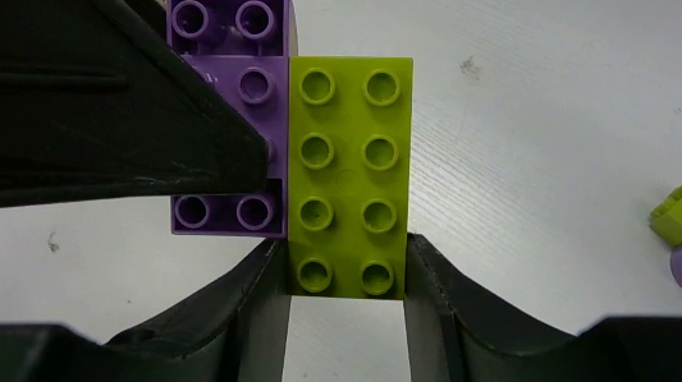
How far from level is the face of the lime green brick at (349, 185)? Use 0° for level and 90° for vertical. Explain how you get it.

Normal (right, down, forward): (-0.07, 0.14, -0.99)
Up: (-0.23, -0.29, -0.93)
Result: 26 degrees

